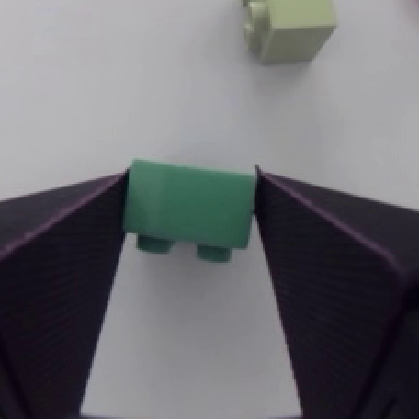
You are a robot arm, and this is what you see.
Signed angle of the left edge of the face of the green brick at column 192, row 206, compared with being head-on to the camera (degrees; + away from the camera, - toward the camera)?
0
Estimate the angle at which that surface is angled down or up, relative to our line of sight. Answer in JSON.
{"direction": "down", "degrees": 4}
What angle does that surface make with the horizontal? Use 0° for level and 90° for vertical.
3°.
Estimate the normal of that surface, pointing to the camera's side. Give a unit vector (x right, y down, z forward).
(0.04, 0.08, -1.00)
